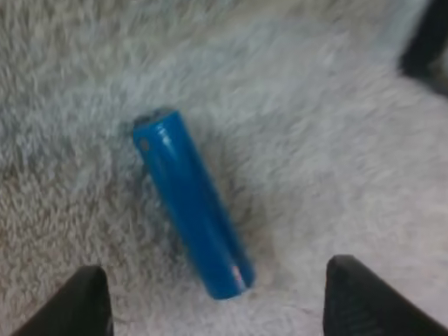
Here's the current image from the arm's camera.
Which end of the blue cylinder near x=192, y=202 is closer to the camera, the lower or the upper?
Upper
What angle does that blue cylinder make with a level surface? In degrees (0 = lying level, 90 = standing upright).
3°
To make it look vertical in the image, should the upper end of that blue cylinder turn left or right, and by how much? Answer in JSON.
{"turn": "right", "degrees": 26}
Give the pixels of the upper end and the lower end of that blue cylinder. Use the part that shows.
x=150, y=114 and x=237, y=295
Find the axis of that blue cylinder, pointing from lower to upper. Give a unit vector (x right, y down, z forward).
(-0.40, -0.87, -0.29)
